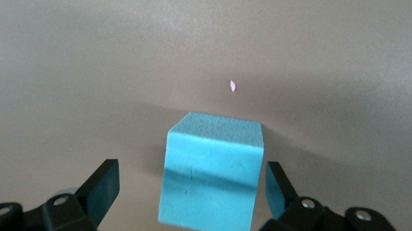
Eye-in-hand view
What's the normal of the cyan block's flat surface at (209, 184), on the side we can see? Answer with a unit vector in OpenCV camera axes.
(-0.15, 0.23, -0.96)
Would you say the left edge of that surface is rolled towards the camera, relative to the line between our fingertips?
no
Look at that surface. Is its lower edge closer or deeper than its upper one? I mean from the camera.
deeper
